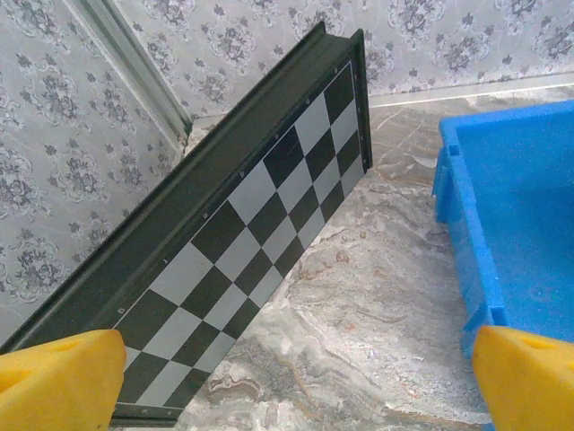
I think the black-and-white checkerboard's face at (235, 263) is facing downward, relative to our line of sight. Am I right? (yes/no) yes
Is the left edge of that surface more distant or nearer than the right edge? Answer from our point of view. nearer
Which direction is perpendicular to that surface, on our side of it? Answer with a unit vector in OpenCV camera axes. [0.76, 0.43, -0.49]
